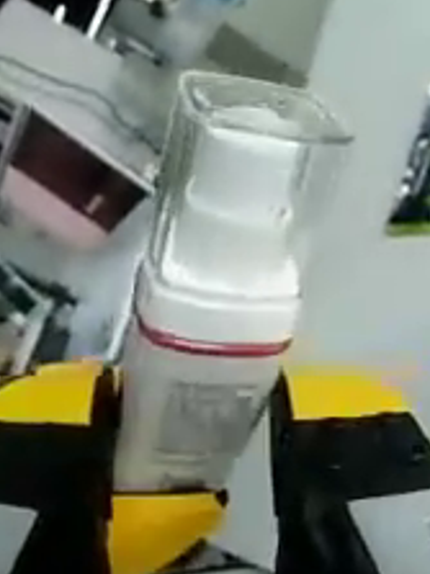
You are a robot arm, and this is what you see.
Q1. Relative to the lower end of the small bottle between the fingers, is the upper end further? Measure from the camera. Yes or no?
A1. no

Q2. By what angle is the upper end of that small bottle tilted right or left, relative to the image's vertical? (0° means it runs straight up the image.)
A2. right by 13°

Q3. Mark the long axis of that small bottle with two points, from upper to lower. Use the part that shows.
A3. 262,82 and 167,501

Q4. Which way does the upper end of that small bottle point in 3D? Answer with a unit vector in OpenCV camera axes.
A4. x=0.18, y=-0.84, z=-0.50

